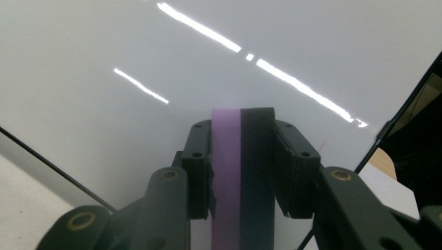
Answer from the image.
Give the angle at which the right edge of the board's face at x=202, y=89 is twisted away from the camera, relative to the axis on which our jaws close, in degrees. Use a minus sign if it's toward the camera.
-4
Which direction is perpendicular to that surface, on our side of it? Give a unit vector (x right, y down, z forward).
[-0.07, 0.03, -1.00]
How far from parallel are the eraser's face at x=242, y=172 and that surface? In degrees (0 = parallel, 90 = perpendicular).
1°
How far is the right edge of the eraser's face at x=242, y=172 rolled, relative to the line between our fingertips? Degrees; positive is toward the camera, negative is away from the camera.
4
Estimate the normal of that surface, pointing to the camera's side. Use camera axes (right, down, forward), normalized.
[-0.05, 0.02, -1.00]
